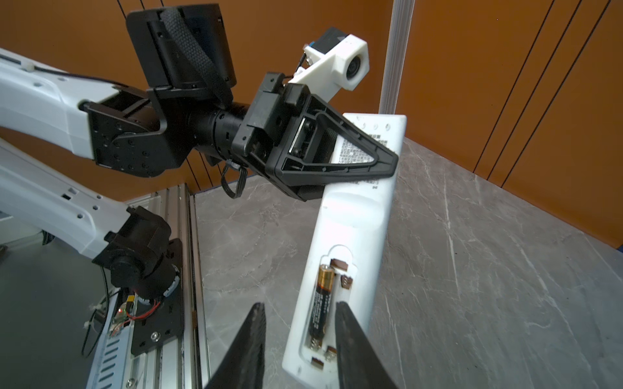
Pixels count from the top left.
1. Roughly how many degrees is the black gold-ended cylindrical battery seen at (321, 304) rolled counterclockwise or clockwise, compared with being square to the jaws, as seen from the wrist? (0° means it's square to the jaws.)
clockwise by 14 degrees
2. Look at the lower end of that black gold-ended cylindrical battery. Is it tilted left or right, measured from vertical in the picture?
left
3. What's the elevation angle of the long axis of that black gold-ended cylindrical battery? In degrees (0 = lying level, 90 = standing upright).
44 degrees
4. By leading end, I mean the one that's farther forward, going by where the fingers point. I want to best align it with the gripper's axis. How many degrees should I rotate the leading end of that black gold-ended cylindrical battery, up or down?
turn it down by 57 degrees
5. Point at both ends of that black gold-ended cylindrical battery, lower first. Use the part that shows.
(313, 348) and (327, 265)
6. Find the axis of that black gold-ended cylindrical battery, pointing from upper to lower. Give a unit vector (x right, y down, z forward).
x=-0.19, y=0.98, z=-0.08
